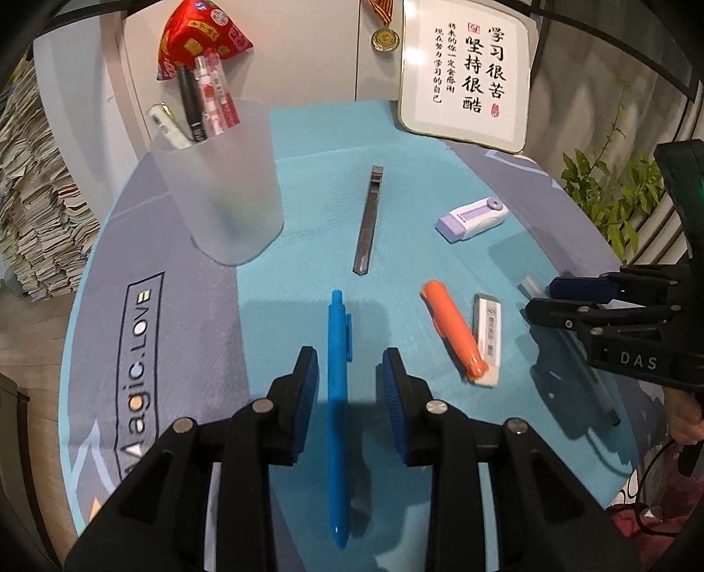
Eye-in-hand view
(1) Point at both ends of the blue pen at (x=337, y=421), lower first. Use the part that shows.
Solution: (x=339, y=548) and (x=338, y=289)
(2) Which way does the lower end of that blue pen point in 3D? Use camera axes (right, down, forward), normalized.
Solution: [0.01, 0.82, -0.57]
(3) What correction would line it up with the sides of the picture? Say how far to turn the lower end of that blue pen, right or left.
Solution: 0 degrees
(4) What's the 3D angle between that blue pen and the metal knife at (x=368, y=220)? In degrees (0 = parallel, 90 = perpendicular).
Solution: 10 degrees
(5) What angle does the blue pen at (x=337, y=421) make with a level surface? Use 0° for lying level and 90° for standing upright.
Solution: 1 degree
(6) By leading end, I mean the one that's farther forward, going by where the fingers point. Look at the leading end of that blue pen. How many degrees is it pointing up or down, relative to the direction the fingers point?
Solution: up by 40 degrees
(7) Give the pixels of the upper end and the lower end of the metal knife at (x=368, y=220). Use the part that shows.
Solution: (x=378, y=166) and (x=358, y=275)
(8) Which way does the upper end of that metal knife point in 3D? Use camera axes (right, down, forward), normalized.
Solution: [0.16, -0.83, 0.53]
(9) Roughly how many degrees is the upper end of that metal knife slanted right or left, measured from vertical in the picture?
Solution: right by 10 degrees
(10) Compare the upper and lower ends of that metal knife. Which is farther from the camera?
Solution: the upper end
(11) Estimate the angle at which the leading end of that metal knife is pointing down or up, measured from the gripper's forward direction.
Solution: up by 43 degrees
